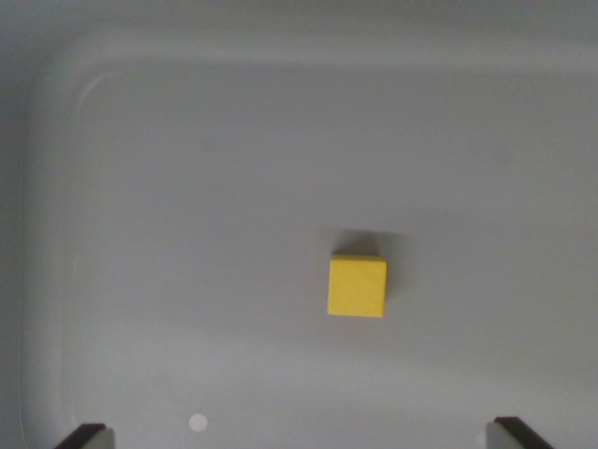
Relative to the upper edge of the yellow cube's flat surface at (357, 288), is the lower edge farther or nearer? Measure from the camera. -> farther
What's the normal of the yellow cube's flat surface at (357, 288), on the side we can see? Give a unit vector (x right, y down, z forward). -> [-0.04, 0.07, -1.00]
